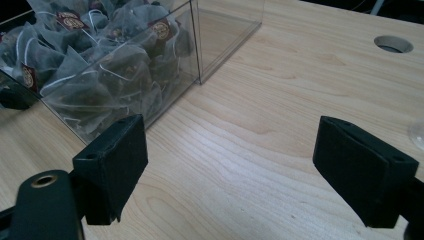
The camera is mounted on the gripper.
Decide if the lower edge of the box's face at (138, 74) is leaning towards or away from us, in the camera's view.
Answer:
Away from us.
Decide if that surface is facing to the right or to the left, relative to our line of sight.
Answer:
To the right.
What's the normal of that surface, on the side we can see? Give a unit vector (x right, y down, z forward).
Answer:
(0.80, 0.43, -0.41)
